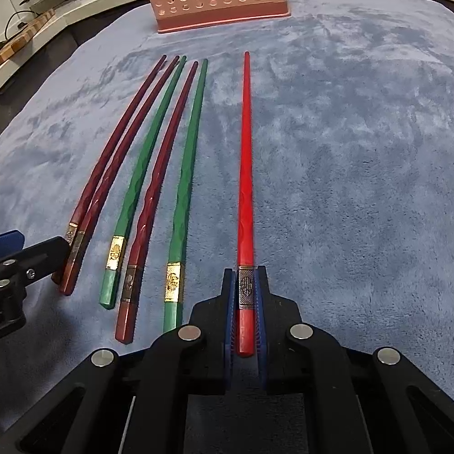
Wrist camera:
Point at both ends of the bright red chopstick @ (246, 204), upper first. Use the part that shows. (247, 52) and (244, 356)
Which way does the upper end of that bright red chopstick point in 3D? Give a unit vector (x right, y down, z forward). [0.04, -0.86, 0.51]
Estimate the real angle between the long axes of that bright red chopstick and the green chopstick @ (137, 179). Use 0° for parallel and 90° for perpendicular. 2°
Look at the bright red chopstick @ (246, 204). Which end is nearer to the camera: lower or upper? Lower
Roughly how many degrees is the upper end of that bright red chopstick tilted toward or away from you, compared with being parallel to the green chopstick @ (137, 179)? 1° away
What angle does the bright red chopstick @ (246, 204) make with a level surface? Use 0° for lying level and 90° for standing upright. 2°
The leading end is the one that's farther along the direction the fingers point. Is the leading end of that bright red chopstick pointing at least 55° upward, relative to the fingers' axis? No
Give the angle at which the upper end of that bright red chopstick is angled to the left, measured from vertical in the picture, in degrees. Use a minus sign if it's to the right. 0
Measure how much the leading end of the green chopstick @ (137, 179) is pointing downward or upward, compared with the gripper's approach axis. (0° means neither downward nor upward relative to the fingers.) 42° up
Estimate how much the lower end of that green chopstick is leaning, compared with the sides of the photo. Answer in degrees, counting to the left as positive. 17
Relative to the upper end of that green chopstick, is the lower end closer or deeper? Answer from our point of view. Closer
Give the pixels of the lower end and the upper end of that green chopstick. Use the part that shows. (105, 308) and (185, 56)
